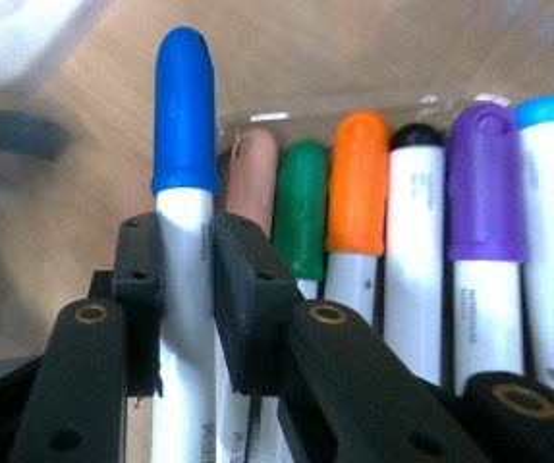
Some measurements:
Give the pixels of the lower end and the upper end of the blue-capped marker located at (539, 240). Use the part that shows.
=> (544, 385) and (536, 97)
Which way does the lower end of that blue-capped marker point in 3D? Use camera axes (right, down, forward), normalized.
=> [-0.05, 0.99, -0.13]
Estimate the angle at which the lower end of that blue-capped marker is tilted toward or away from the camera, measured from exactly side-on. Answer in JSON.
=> {"direction": "toward", "degrees": 8}
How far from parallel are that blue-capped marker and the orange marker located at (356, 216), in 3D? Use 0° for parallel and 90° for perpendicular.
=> 3 degrees
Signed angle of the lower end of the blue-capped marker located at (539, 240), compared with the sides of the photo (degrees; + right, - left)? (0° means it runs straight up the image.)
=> 2
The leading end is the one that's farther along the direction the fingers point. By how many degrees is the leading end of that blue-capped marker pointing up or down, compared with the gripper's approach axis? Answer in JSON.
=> {"direction": "up", "degrees": 66}
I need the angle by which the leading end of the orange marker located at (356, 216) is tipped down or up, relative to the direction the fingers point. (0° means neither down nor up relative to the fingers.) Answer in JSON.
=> {"direction": "up", "degrees": 68}
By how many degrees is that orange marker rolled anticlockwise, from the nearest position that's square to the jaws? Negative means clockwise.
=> -7
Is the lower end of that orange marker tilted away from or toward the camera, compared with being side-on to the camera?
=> Toward
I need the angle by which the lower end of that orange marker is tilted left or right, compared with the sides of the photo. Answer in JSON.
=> {"direction": "left", "degrees": 4}
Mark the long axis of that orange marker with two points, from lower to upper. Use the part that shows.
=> (347, 318) and (364, 112)
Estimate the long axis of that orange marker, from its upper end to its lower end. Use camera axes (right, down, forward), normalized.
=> [-0.09, 0.99, -0.10]
